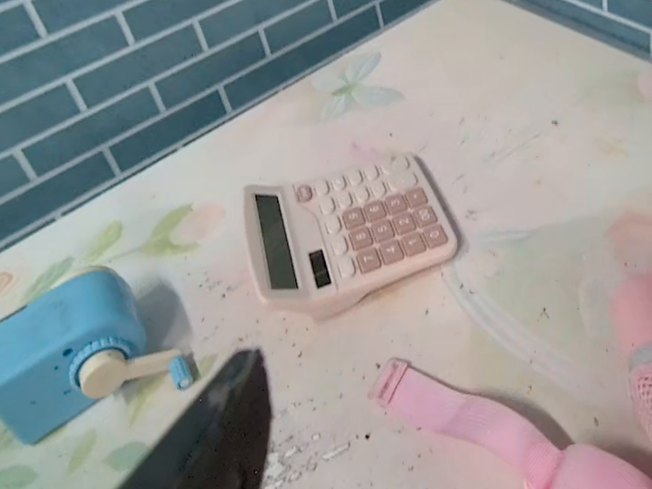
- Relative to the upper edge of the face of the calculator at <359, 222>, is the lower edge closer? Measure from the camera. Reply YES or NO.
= YES
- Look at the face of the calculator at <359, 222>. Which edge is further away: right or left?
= left
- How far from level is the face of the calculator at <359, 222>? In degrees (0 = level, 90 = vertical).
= 8 deg
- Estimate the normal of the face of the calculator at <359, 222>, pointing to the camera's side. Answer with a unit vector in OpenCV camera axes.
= [-0.14, -0.70, -0.70]
